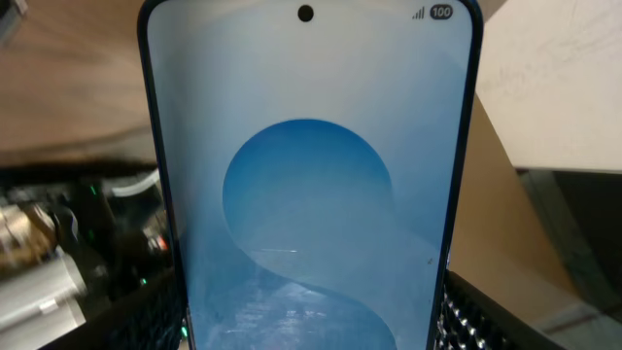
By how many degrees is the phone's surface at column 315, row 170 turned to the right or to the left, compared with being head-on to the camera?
Left by 2 degrees
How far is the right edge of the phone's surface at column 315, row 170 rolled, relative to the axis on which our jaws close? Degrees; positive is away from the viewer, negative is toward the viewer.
-2
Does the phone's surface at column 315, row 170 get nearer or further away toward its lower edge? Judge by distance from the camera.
Further away
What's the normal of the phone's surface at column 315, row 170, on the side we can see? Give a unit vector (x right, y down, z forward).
x=-0.04, y=0.30, z=-0.95
